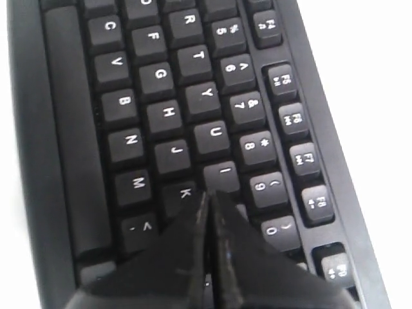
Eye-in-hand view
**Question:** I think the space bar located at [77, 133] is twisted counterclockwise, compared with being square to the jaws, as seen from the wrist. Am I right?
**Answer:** yes

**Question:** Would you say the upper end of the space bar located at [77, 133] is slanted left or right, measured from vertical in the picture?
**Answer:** left

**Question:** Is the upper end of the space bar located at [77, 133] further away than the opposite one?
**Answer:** yes

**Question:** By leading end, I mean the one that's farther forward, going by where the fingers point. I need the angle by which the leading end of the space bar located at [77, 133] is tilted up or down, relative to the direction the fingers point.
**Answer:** up by 59 degrees

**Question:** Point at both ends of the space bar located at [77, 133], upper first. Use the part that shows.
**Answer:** [59, 6] and [94, 253]

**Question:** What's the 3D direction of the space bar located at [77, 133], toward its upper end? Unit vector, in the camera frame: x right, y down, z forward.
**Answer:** x=-0.21, y=-0.97, z=0.14

